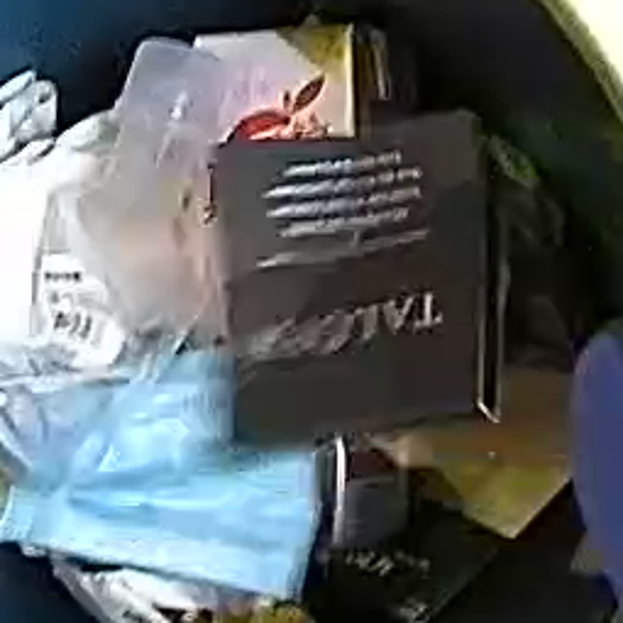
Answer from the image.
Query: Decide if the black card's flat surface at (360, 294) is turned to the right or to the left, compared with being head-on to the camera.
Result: left
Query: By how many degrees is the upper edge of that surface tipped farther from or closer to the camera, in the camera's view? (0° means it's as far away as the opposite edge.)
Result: 3 deg closer
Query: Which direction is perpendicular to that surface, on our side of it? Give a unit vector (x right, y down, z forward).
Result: [-0.22, 0.06, -0.97]
